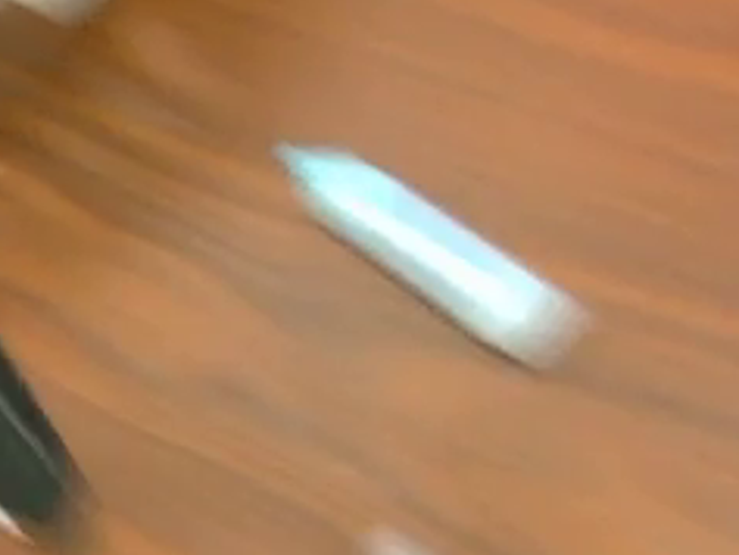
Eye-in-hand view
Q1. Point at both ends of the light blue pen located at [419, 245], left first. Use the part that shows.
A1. [279, 147] and [566, 350]

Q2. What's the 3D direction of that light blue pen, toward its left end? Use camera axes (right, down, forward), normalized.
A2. (-0.74, -0.58, 0.32)

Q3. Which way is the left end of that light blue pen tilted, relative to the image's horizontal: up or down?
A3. up

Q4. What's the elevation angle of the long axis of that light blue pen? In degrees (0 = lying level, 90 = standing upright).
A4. 1 deg

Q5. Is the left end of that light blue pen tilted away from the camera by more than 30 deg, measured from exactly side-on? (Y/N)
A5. N

